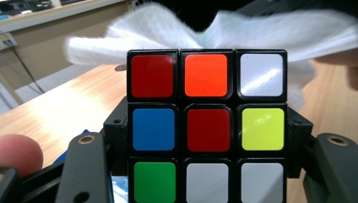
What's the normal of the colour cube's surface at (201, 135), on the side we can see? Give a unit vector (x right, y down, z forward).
(-0.05, 0.00, -1.00)
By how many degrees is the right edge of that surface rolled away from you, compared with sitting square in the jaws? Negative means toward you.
-3
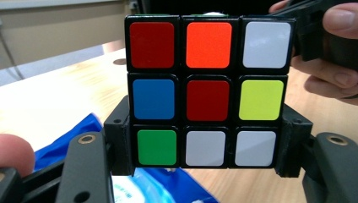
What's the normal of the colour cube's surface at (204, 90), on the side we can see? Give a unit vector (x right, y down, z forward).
(-0.02, 0.25, -0.97)
